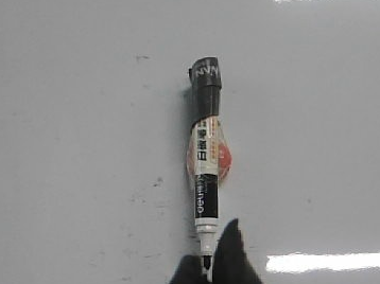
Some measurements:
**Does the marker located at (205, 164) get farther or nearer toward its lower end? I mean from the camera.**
nearer

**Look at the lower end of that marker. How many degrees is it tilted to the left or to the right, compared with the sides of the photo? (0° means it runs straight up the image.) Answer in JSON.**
{"direction": "none", "degrees": 0}

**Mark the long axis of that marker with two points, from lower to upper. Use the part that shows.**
(206, 270) and (204, 57)

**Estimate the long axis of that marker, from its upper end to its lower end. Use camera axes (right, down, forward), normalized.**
(0.00, 0.96, -0.30)

